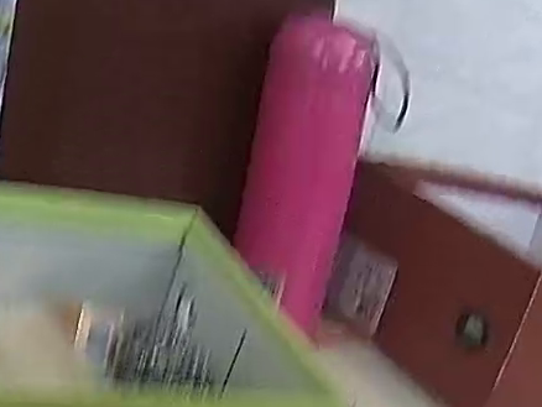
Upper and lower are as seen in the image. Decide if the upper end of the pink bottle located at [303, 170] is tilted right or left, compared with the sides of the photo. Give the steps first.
Ends: upper [324, 16]; lower [276, 323]
Result: Right
